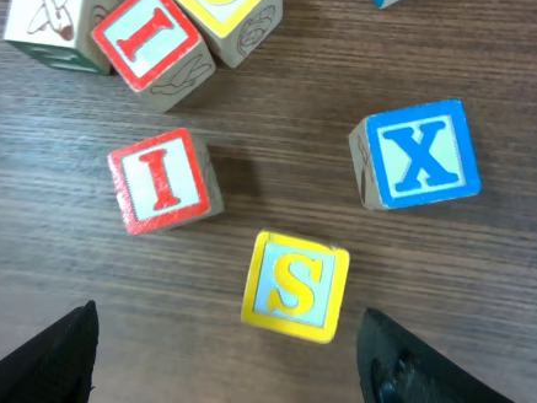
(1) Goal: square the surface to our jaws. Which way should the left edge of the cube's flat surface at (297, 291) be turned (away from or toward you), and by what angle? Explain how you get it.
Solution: Normal (right, down, forward): [0.01, -0.01, -1.00]
Line between the fingertips: [1.00, 0.00, 0.10]
Result: turn it 5 degrees toward me
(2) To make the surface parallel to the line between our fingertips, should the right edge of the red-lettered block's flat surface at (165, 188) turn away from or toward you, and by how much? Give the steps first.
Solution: Normal (right, down, forward): [-0.06, -0.04, -1.00]
Line between the fingertips: [1.00, 0.00, 0.10]
Result: turn it 9 degrees away from me
